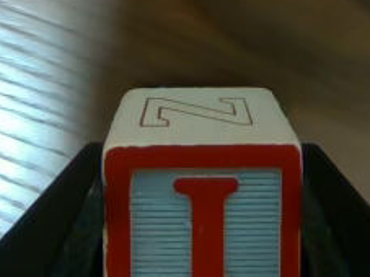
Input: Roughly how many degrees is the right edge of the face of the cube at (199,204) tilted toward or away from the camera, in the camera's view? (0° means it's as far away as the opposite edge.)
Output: 3 degrees away
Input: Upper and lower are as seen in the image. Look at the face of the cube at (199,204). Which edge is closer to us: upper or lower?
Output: Upper
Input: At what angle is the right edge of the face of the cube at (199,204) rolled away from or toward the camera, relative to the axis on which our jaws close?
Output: 3 degrees away
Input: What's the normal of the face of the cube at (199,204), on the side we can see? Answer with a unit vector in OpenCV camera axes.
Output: (0.02, 0.35, -0.94)
